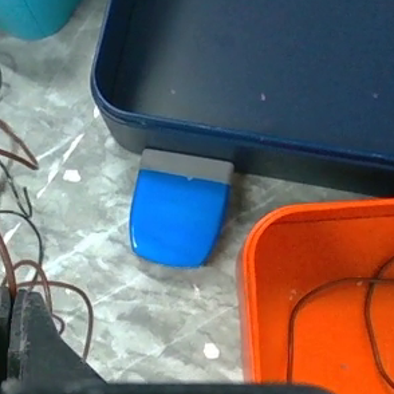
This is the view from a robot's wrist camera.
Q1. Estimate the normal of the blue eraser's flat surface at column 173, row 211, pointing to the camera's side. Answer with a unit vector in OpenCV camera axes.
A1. (-0.03, -0.15, -0.99)

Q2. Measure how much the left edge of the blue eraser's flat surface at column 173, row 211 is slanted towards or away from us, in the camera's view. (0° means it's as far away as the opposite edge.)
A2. away from us by 4 deg

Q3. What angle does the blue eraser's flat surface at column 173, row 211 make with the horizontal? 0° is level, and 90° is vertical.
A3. 2 deg

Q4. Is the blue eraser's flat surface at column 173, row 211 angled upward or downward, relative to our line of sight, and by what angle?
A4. upward by 8 deg

